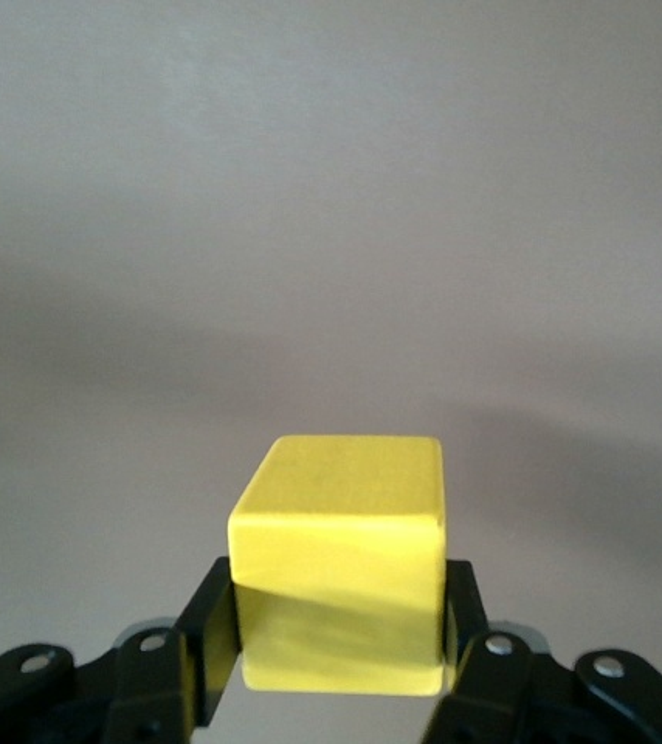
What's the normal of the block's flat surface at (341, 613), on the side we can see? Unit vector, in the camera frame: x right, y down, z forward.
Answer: x=-0.17, y=0.25, z=-0.95
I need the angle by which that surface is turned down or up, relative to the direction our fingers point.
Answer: 8° down
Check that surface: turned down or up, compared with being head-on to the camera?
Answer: down
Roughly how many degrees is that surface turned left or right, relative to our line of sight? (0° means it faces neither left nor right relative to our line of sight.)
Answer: 10° left
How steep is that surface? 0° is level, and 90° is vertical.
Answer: 4°
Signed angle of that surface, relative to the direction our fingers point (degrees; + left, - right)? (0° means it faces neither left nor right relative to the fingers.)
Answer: 5
